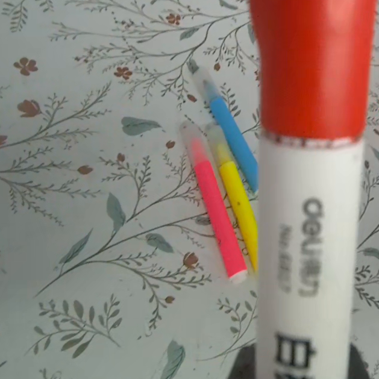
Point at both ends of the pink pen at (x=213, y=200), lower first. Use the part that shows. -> (x=240, y=282) and (x=187, y=120)
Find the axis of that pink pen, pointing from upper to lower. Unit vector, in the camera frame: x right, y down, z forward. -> x=0.29, y=0.87, z=-0.39
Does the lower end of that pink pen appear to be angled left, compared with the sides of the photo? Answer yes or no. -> no
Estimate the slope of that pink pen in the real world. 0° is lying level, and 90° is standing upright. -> 2°
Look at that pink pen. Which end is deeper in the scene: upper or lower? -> upper
